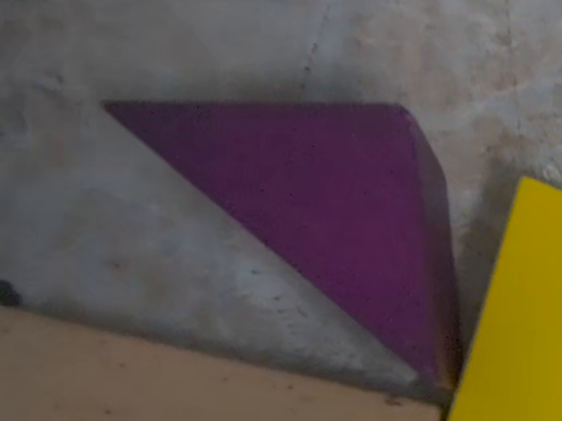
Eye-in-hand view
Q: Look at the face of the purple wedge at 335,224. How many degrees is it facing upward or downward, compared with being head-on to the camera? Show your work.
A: Normal (right, down, forward): [-0.36, -0.16, -0.92]
Result: 9 degrees upward
